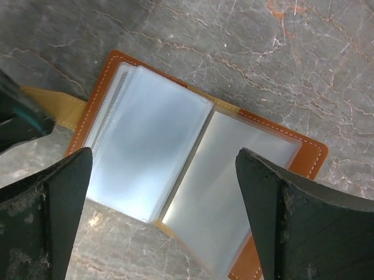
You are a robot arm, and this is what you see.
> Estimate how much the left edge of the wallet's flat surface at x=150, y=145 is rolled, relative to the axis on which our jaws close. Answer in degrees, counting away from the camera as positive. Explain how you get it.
Normal (right, down, forward): x=0.19, y=0.19, z=-0.96
Line between the fingertips: x=1.00, y=-0.01, z=0.09
Result: -6
